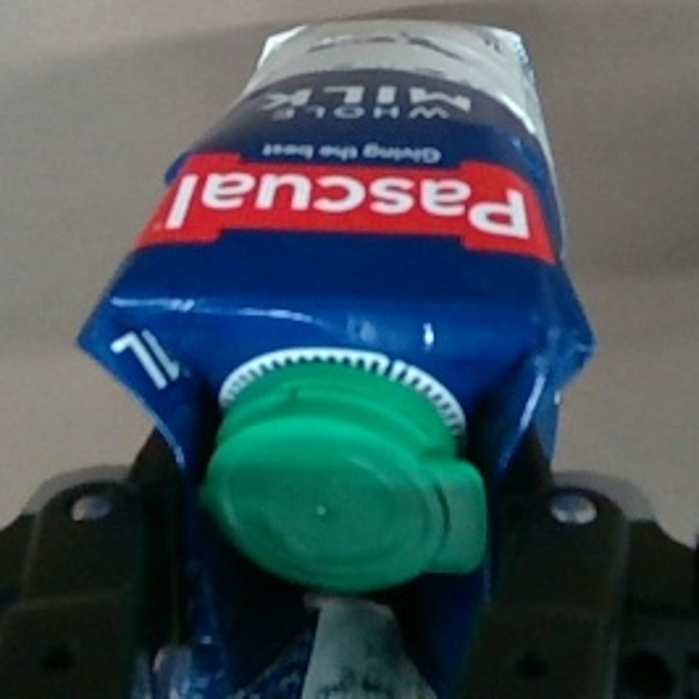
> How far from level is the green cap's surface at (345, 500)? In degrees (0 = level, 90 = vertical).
14 degrees
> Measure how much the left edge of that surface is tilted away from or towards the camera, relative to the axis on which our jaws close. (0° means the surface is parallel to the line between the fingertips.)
away by 5 degrees
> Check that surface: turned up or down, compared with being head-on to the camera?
down
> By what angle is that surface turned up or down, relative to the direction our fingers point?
down by 17 degrees
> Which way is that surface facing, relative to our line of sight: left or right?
left
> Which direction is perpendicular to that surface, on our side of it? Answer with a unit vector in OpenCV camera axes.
[-0.15, 0.60, -0.79]
